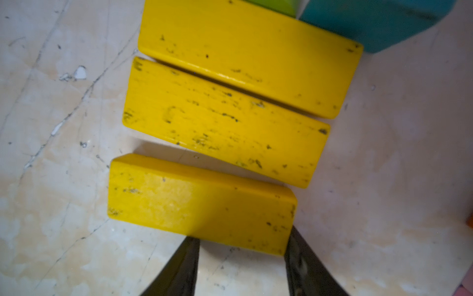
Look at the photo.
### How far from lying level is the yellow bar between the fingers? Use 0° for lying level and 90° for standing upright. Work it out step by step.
Ends: left (102, 184); right (295, 226)
Axis, right to left (right, down, forward): [-0.98, -0.20, 0.00]
Up: [-0.04, 0.19, -0.98]
Result: 0 degrees.

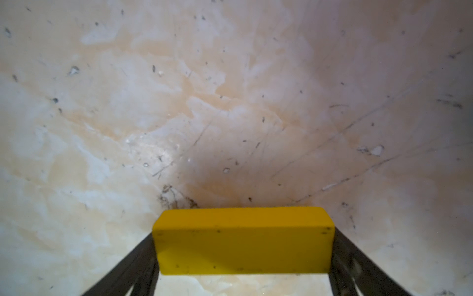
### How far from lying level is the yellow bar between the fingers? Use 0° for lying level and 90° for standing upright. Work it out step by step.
Ends: left (150, 242); right (338, 243)
Axis, right to left (right, down, forward): [-1.00, 0.01, 0.03]
Up: [0.02, 0.24, -0.97]
Result: 3 degrees.

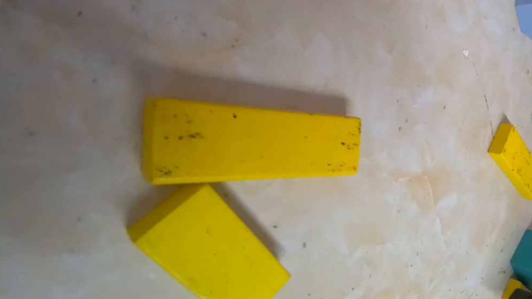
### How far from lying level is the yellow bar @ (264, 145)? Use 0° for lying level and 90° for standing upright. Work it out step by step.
Ends: left (143, 142); right (360, 147)
Axis, right to left (right, down, forward): [-0.92, -0.01, -0.39]
Up: [0.39, 0.14, -0.91]
Result: 0 degrees.

